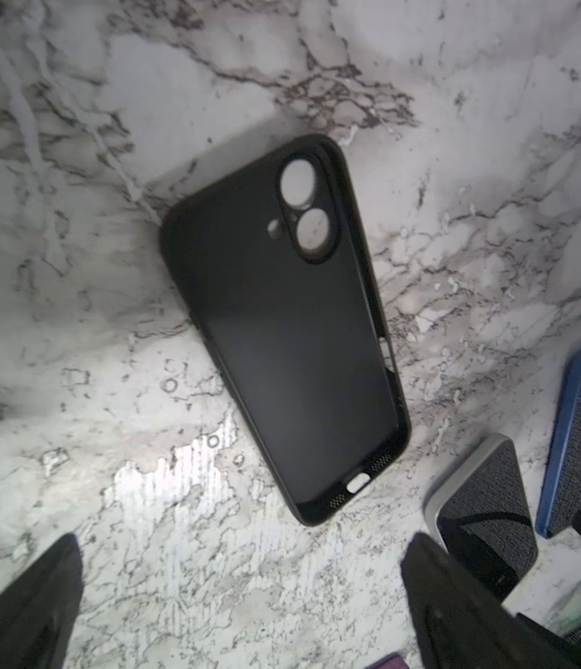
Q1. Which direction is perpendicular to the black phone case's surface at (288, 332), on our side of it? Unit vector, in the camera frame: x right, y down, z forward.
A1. (0.52, 0.23, -0.82)

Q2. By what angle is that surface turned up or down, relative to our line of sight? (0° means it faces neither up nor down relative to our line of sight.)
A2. Down by 15 degrees.

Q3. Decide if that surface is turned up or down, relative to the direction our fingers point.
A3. Up.

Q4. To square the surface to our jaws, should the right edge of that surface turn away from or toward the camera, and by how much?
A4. Turn it toward the camera by 23 degrees.

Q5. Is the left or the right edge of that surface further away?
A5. The right edge.

